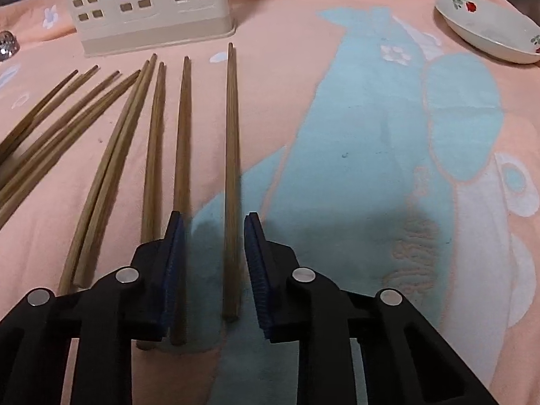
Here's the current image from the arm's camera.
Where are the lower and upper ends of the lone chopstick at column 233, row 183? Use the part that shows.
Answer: column 232, row 322 and column 230, row 43
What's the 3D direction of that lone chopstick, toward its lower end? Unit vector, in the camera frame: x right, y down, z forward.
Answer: (0.08, 0.82, -0.56)
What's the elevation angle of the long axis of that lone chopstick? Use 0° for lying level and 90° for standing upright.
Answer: 0 degrees
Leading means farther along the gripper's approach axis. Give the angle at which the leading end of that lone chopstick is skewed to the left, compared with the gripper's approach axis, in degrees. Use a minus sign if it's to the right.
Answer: -3
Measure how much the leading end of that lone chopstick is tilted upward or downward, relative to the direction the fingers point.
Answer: 30 degrees up
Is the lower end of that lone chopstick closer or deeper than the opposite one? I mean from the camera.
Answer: Closer
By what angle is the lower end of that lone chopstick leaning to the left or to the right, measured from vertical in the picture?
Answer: 0 degrees
